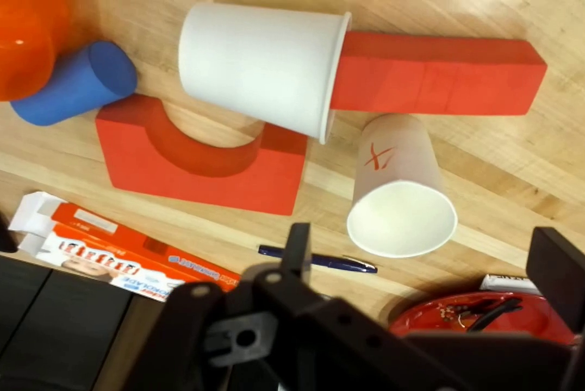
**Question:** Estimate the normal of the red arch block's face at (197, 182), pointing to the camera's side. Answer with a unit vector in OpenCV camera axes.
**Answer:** [-0.11, 0.73, -0.68]

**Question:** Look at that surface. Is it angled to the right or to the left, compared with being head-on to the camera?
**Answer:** Left

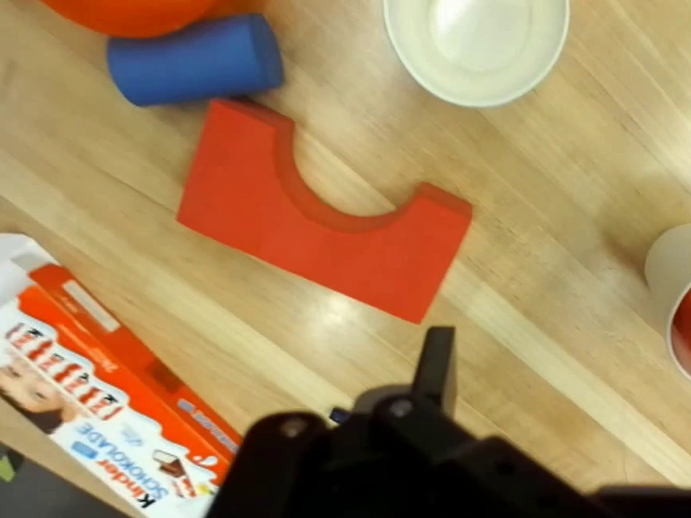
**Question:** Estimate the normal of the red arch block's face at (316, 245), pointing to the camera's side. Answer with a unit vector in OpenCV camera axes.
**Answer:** [-0.22, 0.33, -0.92]

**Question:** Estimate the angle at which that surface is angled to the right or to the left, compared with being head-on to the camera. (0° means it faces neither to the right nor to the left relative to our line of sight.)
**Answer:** Left by 16°

